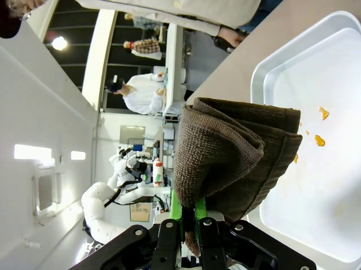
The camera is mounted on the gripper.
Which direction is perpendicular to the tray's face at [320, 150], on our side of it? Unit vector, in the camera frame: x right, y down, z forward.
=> [-0.98, -0.05, -0.20]
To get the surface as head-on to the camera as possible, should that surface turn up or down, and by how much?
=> Turn it 2 degrees down.
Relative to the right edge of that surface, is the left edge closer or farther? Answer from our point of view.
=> Farther.
